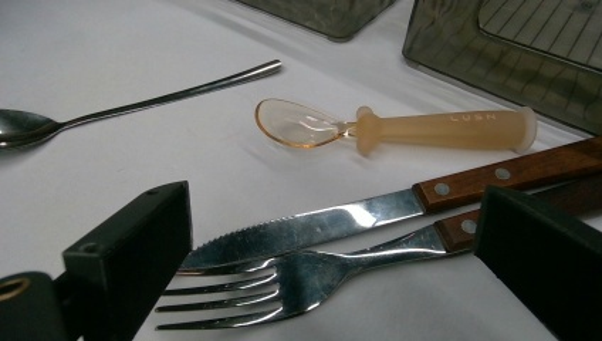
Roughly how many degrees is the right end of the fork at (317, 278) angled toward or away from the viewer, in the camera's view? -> 3 deg away from the viewer.
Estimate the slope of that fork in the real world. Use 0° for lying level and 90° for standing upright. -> 2 deg.
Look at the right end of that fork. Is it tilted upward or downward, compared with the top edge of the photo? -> Upward.
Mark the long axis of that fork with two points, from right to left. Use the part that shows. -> (464, 223) and (159, 337)
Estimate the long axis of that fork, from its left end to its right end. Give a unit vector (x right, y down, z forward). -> [0.94, -0.32, 0.11]
